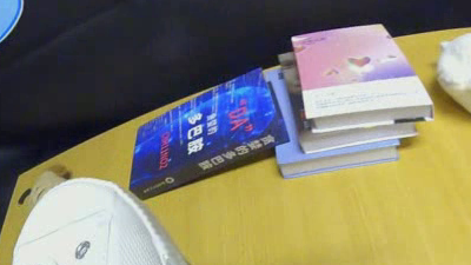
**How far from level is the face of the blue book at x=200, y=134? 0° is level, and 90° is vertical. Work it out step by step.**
Normal (right, down, forward): (-0.50, -0.63, -0.59)
Up: (-0.39, -0.68, -0.62)
Result: 7°.

